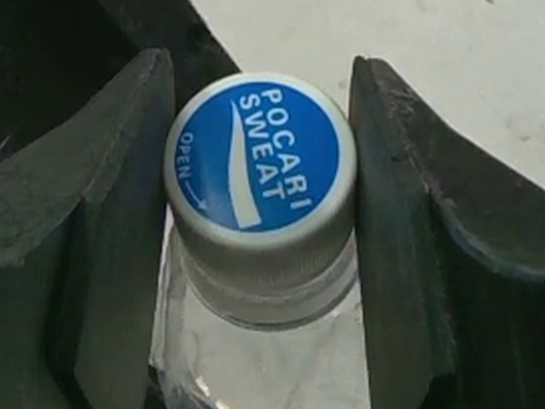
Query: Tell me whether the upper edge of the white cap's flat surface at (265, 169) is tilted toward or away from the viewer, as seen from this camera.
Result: Away.
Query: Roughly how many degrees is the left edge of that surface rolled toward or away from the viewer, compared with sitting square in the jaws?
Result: 1 degree away.
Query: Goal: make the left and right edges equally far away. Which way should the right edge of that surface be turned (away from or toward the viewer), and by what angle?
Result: Turn it 2 degrees away from the viewer.
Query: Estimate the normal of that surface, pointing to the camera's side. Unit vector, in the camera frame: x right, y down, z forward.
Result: [-0.02, -0.19, -0.98]
